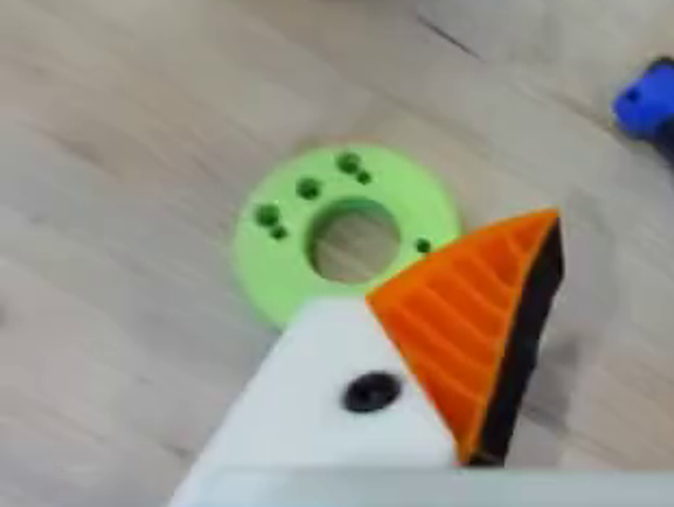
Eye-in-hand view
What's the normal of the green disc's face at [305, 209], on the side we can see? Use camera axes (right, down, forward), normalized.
(-0.13, -0.23, -0.96)
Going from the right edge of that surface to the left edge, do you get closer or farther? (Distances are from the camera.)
farther
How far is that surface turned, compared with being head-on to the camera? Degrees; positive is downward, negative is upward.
-16
